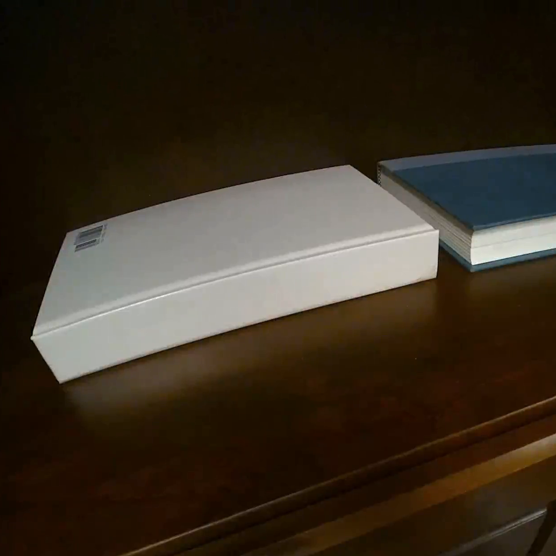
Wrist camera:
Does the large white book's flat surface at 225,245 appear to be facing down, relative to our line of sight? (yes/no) no
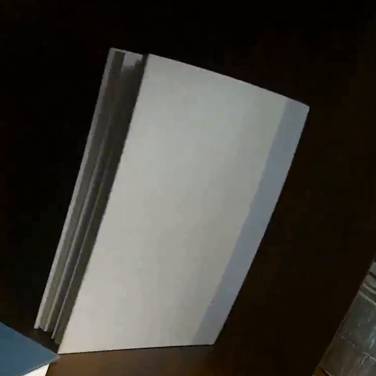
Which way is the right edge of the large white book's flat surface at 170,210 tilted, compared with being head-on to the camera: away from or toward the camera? away
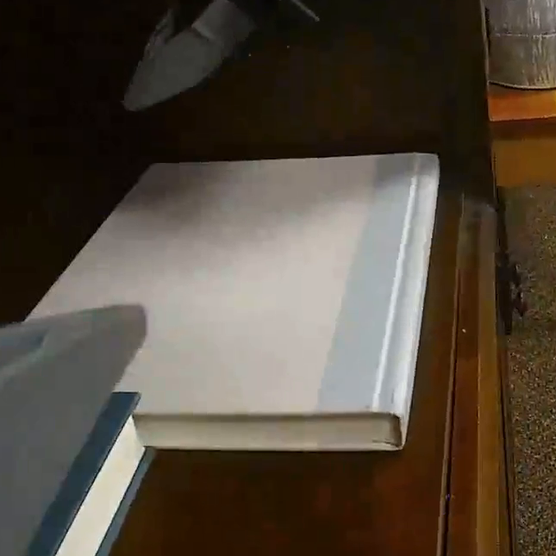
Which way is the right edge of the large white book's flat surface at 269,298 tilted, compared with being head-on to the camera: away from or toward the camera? toward
